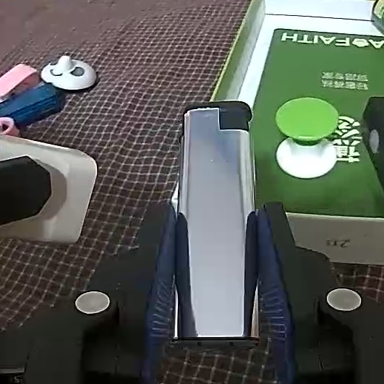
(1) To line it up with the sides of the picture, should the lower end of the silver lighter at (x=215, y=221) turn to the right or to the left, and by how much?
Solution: 0°
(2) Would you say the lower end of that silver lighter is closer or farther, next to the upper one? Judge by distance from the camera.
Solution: Closer
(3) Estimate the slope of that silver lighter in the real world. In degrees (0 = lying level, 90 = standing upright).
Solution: 8°
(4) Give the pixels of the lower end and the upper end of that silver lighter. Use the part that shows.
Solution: (x=215, y=341) and (x=216, y=100)
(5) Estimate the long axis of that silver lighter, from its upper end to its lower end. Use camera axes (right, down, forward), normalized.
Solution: [-0.04, 0.83, -0.55]
